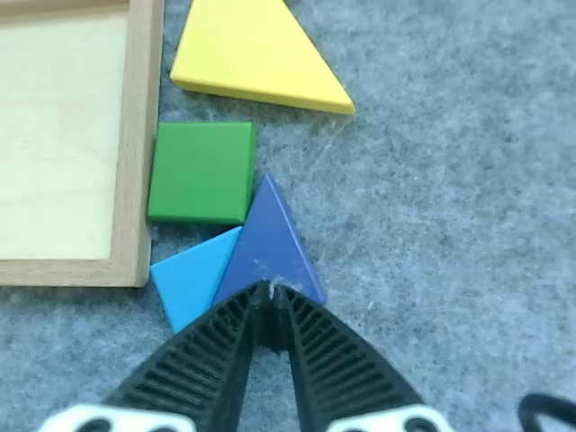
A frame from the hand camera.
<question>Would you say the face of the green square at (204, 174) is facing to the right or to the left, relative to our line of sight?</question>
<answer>left</answer>
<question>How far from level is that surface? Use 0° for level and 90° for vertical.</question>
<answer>2°</answer>
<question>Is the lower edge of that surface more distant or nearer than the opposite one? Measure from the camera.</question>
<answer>nearer</answer>
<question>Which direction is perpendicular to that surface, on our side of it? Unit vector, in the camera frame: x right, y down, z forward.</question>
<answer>(-0.19, -0.15, -0.97)</answer>
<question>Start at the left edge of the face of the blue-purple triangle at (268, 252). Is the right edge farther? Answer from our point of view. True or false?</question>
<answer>false</answer>
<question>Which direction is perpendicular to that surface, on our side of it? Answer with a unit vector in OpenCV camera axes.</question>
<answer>(-0.17, -0.14, -0.98)</answer>
